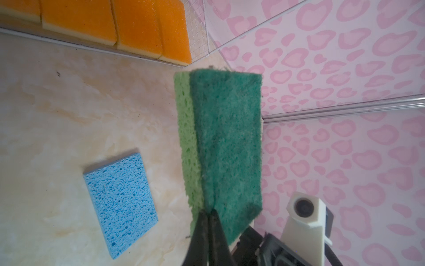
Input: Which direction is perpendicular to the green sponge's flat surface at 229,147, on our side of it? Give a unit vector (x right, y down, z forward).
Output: [0.66, 0.07, -0.75]
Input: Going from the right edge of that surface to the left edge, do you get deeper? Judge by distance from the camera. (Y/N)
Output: N
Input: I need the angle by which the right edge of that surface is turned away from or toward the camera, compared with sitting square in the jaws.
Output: 39° away
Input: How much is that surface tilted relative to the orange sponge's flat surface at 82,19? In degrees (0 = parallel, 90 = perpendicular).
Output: 12°
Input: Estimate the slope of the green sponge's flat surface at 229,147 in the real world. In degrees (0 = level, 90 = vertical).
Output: 13°
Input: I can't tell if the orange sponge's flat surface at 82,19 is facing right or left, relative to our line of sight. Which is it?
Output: Right
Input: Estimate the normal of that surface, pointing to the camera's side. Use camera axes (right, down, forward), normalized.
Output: [0.79, -0.01, -0.61]
